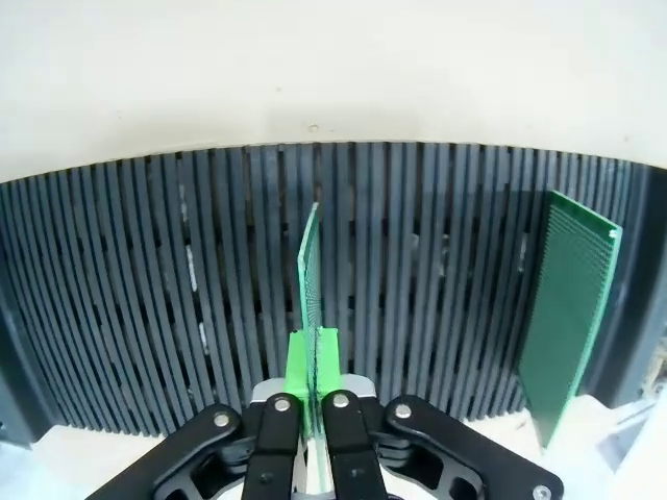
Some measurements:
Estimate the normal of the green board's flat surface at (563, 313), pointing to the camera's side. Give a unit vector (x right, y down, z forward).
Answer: x=-0.99, y=-0.05, z=0.16
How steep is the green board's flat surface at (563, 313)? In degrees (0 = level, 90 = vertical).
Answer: 76°
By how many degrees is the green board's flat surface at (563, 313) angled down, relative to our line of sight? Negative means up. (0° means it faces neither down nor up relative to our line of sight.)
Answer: -4
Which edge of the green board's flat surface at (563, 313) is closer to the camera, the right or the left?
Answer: The right edge
